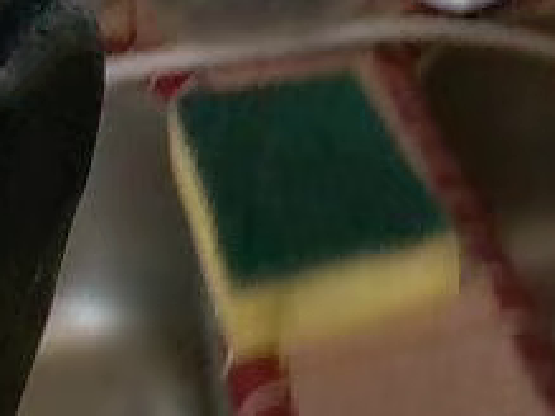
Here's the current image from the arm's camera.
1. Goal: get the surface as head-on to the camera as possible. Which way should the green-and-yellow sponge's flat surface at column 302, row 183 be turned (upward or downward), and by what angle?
Turn it down by 48°.
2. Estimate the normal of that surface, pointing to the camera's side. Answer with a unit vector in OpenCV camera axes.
x=-0.08, y=-0.73, z=-0.68
